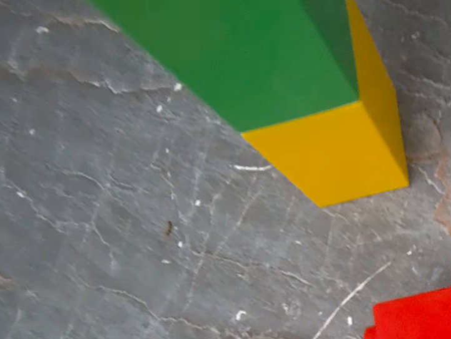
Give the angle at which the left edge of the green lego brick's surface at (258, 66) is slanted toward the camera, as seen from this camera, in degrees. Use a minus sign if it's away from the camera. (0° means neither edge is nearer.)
3
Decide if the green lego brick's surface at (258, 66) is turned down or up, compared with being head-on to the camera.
down
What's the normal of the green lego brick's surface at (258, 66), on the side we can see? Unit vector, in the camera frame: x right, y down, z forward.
[0.05, 0.89, -0.46]
